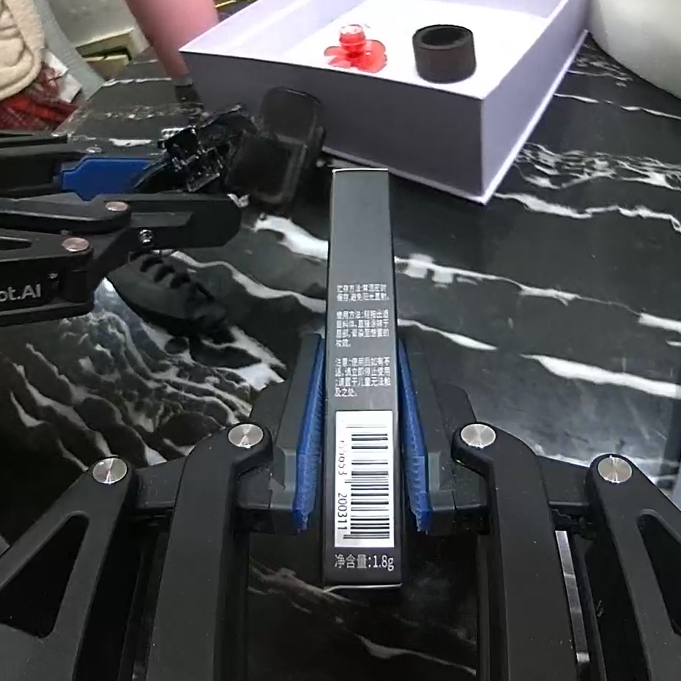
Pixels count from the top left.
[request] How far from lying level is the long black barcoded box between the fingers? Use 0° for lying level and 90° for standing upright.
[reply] 4°
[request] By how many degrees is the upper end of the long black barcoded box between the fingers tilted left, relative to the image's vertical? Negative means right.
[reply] 0
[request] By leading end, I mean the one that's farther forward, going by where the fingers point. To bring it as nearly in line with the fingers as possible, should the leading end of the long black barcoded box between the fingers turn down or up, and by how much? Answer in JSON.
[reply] {"turn": "down", "degrees": 37}
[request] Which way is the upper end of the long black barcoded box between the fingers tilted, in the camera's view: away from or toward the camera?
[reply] away
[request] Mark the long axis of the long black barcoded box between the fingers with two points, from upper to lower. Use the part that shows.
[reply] (360,168) and (362,586)
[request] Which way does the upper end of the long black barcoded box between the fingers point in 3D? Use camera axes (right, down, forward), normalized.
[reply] x=0.02, y=-0.92, z=0.40
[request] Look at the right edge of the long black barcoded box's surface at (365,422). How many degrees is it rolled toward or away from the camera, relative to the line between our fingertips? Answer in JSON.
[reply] {"direction": "toward", "degrees": 3}
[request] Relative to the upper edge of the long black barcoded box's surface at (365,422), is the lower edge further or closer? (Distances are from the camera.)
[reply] closer
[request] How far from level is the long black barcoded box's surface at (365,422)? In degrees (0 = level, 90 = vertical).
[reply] 9°
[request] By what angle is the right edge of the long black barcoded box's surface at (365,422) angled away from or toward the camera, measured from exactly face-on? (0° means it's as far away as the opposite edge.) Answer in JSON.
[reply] {"direction": "toward", "degrees": 3}
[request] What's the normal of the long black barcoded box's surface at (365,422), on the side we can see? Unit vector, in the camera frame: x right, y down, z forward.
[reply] x=-0.09, y=-0.40, z=-0.91
